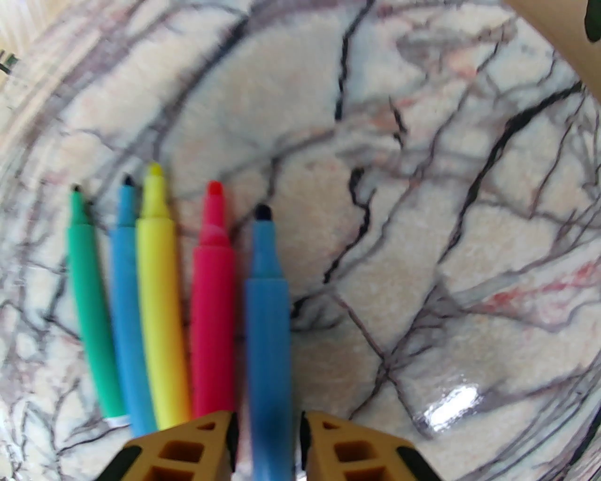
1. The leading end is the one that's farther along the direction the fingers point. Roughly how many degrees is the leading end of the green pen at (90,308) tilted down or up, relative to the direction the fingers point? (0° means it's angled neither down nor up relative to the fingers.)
48° up
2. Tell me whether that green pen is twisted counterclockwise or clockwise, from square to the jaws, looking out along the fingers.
counterclockwise
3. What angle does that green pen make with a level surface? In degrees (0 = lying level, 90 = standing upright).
3°
